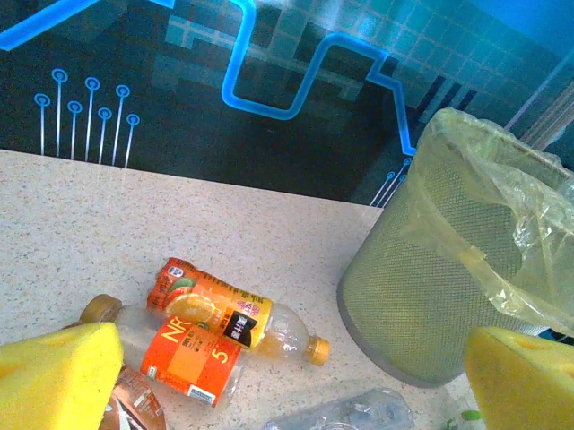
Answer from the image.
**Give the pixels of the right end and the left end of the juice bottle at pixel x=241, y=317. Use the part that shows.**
x=327, y=357 and x=156, y=277

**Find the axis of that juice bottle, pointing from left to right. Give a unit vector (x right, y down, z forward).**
[0.87, 0.46, 0.15]

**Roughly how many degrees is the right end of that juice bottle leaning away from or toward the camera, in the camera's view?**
10° away from the camera

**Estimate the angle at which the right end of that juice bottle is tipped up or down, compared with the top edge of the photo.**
25° down

